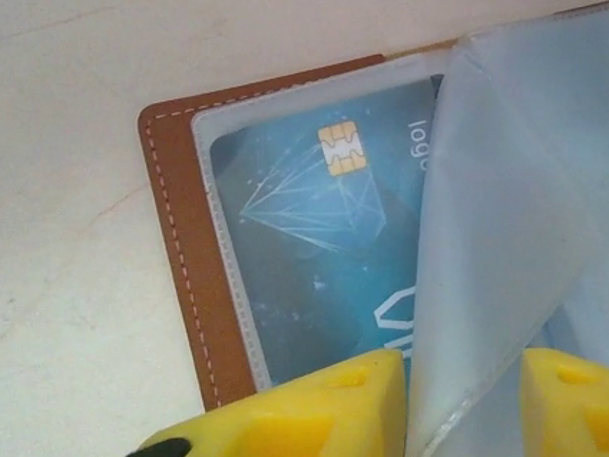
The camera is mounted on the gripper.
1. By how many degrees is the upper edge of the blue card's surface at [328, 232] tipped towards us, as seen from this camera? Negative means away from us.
-2
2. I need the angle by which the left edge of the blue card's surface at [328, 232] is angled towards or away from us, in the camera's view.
8° away
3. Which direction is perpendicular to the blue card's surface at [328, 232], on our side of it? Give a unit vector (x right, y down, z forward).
(-0.17, -0.04, -0.98)
